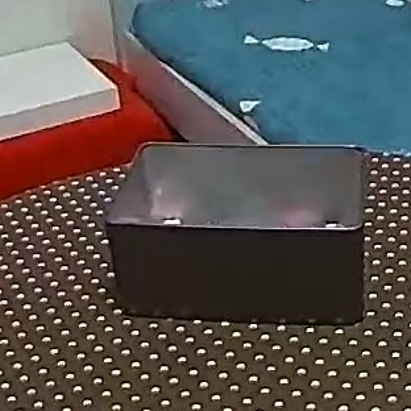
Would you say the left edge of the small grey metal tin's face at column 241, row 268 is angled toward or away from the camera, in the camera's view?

Away.

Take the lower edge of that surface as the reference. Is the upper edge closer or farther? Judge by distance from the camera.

Closer.

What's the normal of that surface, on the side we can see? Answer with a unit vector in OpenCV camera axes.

x=-0.17, y=0.54, z=-0.82

